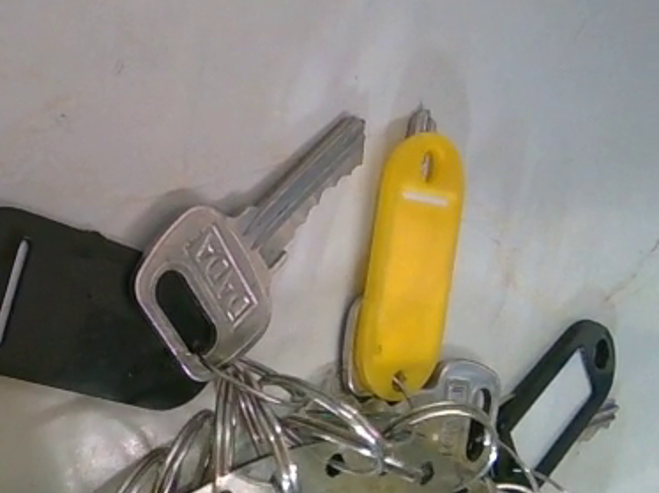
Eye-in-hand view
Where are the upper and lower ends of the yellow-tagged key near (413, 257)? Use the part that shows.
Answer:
(434, 109) and (392, 401)
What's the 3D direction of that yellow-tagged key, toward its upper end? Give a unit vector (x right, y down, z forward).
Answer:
[0.13, -0.99, 0.03]
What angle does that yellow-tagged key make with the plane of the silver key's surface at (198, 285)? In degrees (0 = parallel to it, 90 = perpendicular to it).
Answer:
10°
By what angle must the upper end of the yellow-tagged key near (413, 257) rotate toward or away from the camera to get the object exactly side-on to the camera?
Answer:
turn it toward the camera by 1°
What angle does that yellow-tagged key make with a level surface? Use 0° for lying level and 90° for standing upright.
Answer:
2°
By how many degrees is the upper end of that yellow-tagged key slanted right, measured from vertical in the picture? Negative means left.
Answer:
8
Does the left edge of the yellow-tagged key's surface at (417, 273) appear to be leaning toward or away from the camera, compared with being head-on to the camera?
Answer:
toward
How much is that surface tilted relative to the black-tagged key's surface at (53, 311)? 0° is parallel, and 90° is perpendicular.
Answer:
2°
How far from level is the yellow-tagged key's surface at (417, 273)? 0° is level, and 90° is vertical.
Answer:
4°
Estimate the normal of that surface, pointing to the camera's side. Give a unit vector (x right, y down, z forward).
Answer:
[0.68, 0.06, -0.73]
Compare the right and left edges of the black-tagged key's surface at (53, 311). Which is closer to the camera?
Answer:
left
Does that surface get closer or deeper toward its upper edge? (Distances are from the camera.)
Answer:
closer
